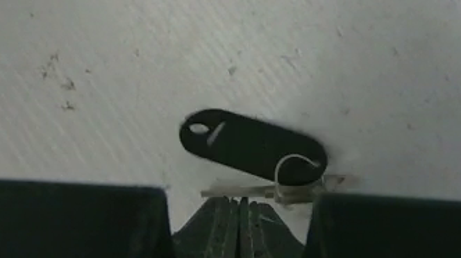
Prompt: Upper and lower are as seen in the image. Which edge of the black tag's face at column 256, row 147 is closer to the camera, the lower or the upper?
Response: upper

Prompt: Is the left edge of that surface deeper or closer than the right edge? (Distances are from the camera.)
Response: deeper

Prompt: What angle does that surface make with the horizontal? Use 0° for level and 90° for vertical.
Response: 2 degrees

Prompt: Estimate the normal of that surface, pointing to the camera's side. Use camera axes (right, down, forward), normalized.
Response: (-0.31, 0.22, -0.93)

